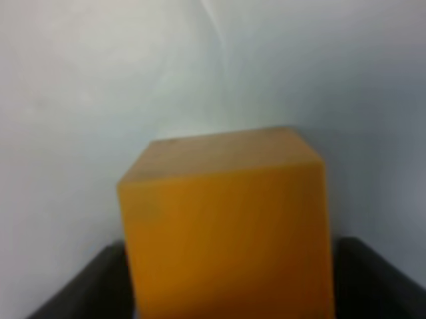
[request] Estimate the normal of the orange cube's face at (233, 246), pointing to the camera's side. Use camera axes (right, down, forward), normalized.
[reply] [0.02, 0.26, -0.97]
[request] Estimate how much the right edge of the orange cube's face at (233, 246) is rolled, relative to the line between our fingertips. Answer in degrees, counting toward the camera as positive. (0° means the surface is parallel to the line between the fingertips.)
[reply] -1
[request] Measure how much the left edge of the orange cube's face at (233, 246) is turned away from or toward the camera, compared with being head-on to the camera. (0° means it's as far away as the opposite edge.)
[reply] 4 deg toward.
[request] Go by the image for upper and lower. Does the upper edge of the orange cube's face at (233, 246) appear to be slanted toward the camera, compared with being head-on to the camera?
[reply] Yes.
